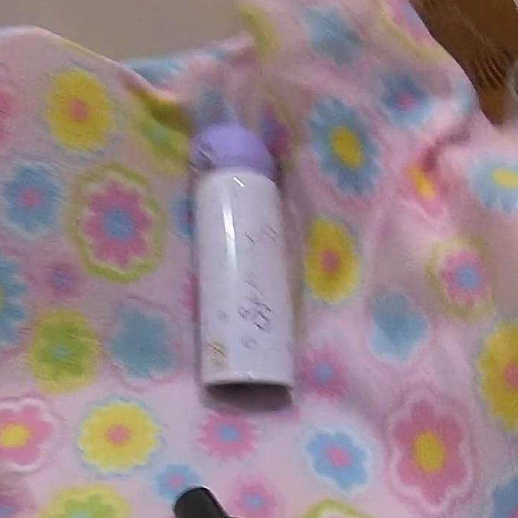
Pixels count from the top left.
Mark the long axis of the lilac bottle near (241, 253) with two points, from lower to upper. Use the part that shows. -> (243, 385) and (232, 123)
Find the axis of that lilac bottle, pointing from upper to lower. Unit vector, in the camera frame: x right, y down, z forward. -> x=0.02, y=0.92, z=-0.39
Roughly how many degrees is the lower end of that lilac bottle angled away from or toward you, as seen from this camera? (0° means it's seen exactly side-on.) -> 25 degrees toward
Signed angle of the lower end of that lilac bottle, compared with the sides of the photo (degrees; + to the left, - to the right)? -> -2
